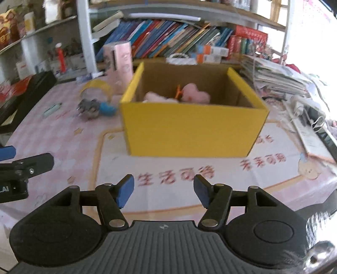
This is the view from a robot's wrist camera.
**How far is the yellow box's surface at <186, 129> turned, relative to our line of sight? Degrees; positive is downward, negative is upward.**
41

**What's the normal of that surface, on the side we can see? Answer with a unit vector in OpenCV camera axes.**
(-0.01, 0.69, -0.72)

